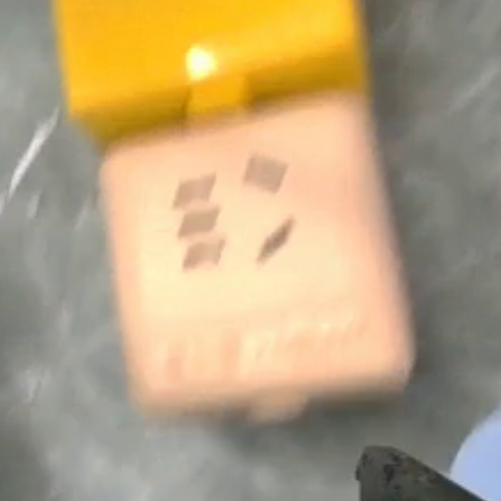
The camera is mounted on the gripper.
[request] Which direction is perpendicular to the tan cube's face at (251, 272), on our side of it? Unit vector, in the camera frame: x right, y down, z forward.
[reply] (-0.13, -0.19, -0.97)
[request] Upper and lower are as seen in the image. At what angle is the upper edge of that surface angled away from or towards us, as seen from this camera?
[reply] 10° away from us
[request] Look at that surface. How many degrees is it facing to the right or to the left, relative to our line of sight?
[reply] 7° to the left
